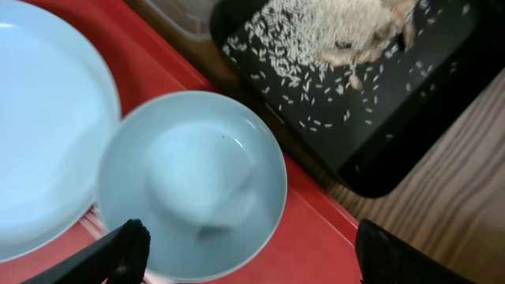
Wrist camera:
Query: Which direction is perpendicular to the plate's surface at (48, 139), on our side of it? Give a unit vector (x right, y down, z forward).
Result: (0.09, -0.07, -0.99)
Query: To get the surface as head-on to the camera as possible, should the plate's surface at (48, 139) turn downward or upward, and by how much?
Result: turn it 5 deg downward
